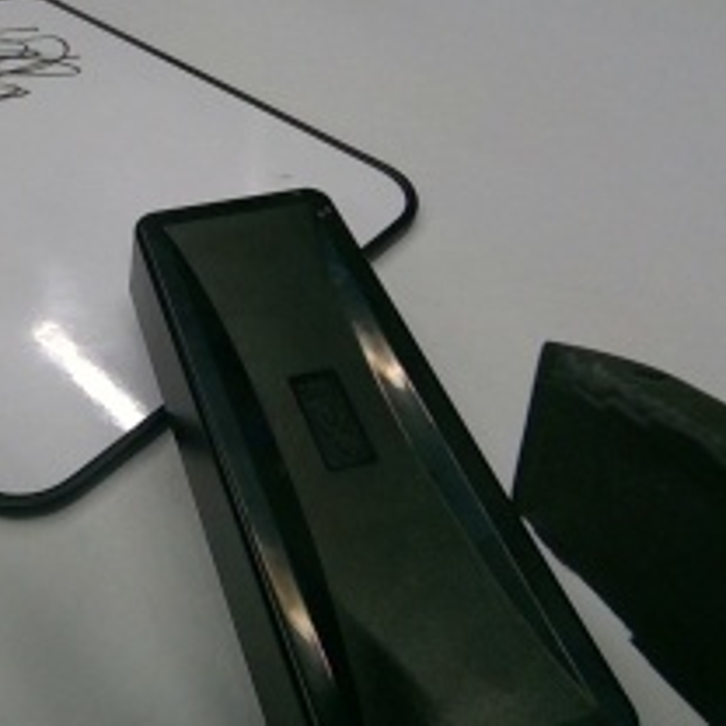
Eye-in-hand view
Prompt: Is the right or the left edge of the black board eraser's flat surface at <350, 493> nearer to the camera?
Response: left

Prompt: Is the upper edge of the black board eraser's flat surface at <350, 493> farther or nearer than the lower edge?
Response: farther

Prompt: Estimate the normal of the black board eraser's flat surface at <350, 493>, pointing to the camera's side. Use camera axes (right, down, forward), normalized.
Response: [0.21, -0.59, -0.78]

